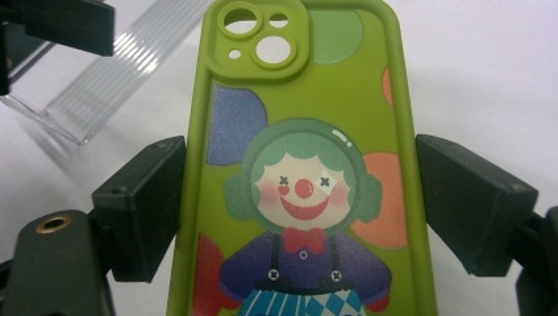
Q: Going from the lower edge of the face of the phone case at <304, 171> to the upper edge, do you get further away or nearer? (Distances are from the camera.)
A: Further away
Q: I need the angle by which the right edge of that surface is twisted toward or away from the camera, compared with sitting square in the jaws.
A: 2 degrees toward the camera
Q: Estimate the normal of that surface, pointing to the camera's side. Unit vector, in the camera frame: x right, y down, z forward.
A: (-0.02, -0.32, -0.95)
